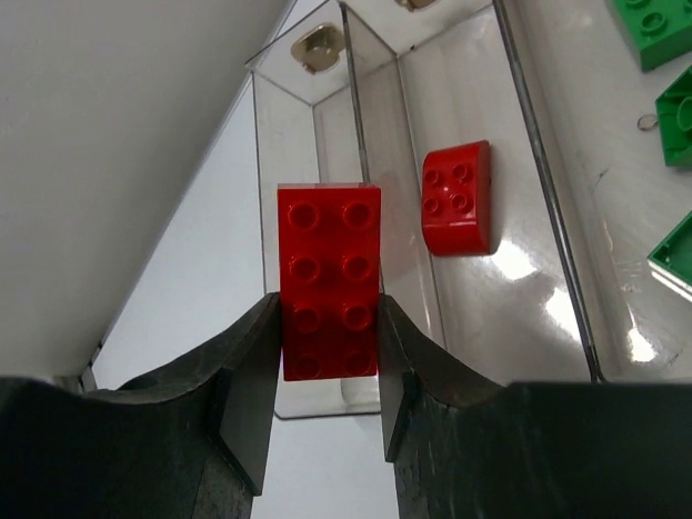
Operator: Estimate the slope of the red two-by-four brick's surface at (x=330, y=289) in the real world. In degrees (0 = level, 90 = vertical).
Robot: 46°.
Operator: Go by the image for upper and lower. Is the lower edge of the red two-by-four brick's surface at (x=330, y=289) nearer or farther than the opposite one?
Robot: Farther.
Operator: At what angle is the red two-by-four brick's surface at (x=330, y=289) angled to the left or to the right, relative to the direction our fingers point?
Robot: To the right by 5°.
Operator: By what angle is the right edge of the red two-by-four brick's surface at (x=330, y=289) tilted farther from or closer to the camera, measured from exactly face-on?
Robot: Farther from the camera by 2°.
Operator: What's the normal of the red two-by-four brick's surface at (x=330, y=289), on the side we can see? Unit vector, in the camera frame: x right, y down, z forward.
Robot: (0.06, 0.19, -0.98)
